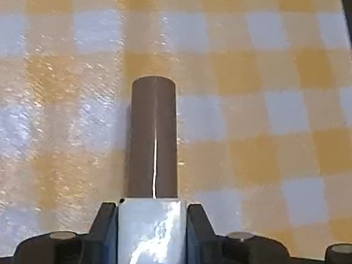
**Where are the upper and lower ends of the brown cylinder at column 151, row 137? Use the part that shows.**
column 154, row 76 and column 149, row 198

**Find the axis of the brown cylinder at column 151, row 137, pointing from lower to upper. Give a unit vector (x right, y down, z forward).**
[0.01, -0.89, 0.46]

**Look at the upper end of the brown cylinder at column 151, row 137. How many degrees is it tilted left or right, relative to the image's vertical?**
2 deg right

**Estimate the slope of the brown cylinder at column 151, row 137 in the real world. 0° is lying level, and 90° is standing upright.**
13 deg

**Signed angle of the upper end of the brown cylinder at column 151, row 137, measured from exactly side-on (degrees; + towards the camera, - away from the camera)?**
-27

